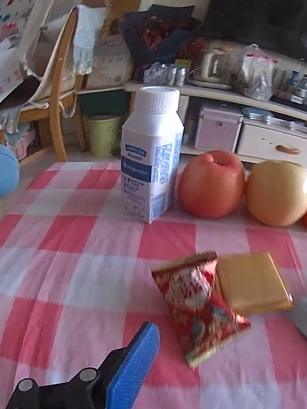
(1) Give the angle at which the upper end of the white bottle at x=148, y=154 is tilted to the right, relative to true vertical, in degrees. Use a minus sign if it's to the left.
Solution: 3
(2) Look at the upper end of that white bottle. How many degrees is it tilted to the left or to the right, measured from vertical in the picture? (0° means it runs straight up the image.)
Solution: Right by 7°
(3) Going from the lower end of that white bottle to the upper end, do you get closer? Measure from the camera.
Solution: Yes
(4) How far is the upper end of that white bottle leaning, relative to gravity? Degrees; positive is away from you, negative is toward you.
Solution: 4
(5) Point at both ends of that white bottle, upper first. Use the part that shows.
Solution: x=160, y=86 and x=143, y=223
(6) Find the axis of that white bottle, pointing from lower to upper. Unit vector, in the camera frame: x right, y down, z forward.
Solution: [0.06, -0.86, -0.51]
